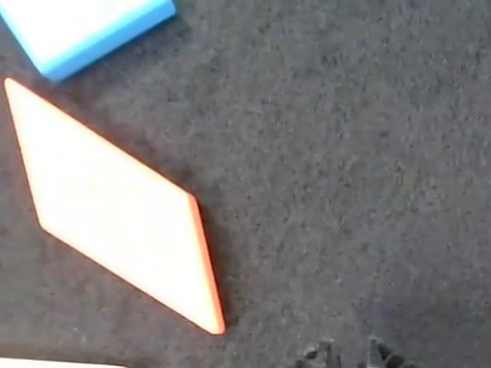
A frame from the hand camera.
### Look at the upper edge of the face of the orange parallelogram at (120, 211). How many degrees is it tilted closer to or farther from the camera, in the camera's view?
farther by 3°

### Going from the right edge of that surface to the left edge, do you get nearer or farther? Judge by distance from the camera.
farther

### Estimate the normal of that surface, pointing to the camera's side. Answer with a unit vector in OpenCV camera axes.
[-0.15, -0.10, -0.98]

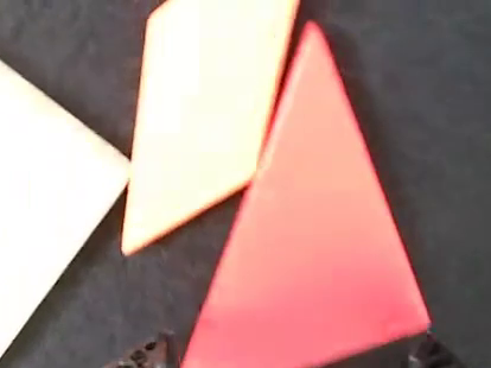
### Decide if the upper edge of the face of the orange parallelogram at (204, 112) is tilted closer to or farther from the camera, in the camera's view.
closer

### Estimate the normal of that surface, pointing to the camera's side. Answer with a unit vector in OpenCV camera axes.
[-0.01, 0.32, -0.95]

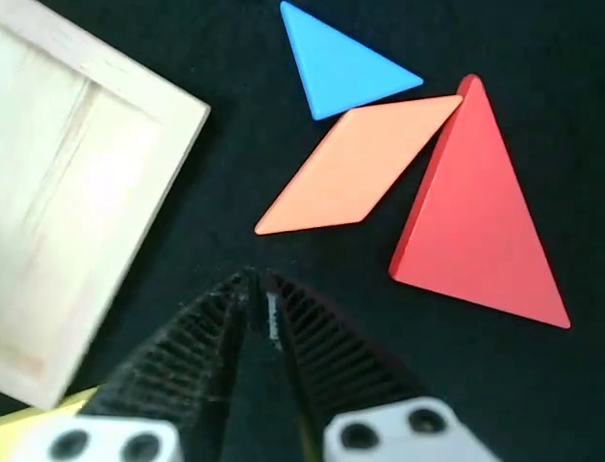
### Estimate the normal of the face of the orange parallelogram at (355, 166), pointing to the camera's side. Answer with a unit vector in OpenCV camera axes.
[0.06, 0.25, -0.97]

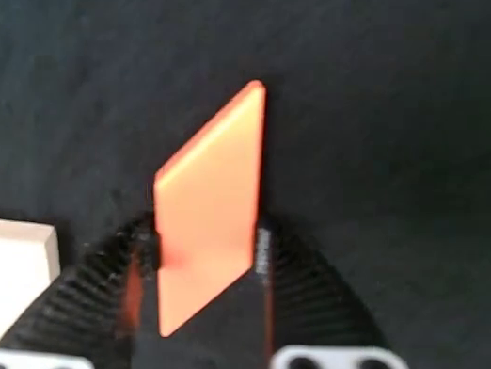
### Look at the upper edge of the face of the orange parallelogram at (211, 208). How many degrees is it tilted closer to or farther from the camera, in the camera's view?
closer by 36°

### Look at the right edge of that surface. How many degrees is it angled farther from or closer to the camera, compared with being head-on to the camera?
farther by 4°

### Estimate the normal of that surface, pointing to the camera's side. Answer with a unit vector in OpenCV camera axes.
[0.12, 0.54, -0.83]

